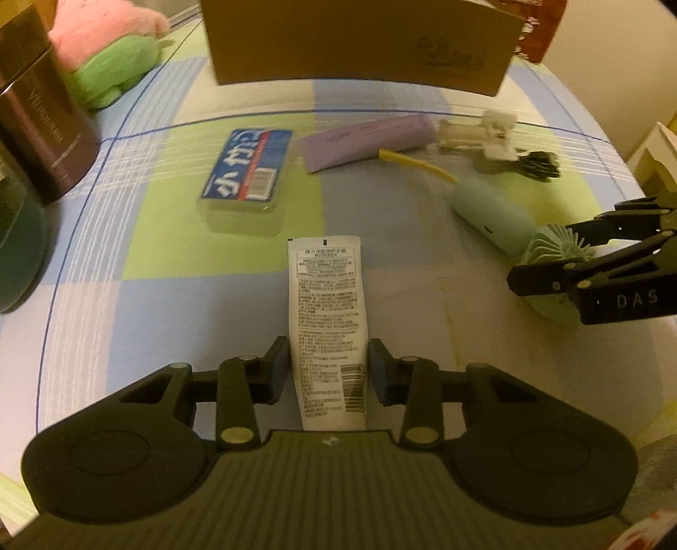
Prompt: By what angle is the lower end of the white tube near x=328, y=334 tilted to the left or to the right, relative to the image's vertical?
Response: 3 degrees to the right.

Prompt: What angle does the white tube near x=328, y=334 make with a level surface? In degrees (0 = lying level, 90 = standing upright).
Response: 1 degree.

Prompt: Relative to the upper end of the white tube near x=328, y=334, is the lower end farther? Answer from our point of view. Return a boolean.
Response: False

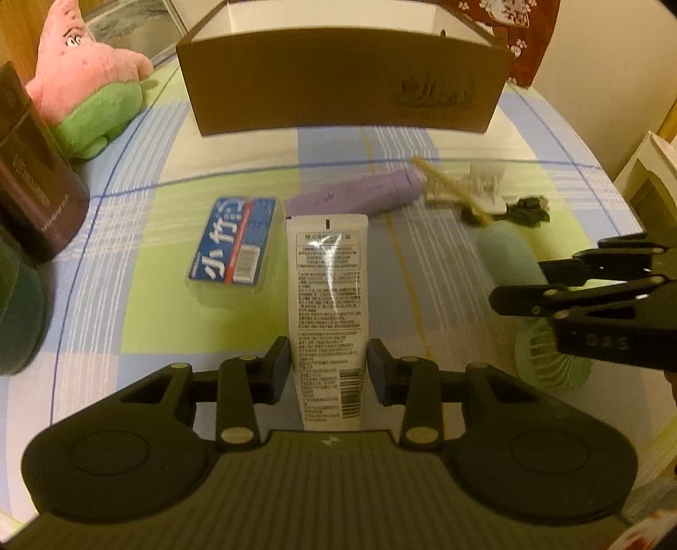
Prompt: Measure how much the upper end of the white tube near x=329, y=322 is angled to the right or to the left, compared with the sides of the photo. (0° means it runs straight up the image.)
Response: 1 degree to the right.

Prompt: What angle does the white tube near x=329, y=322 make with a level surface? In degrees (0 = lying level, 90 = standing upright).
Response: 18 degrees.

